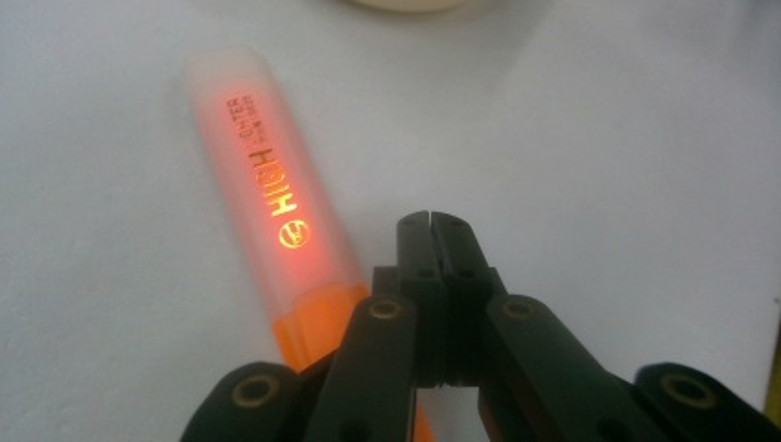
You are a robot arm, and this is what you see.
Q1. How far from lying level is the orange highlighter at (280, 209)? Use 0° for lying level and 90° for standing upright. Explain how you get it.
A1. Ends: lower (340, 352); upper (214, 52)
Axis, upper to lower (right, down, forward): x=0.44, y=0.86, z=-0.28
Up: x=0.19, y=-0.39, z=-0.90
Result: 0 deg

